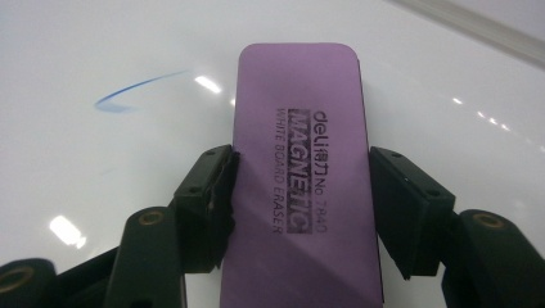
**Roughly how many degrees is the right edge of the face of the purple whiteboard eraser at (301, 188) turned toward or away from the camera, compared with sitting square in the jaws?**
Toward by 3°.

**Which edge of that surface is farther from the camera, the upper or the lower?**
Upper.

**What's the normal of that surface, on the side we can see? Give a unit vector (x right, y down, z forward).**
x=-0.04, y=-0.32, z=-0.95

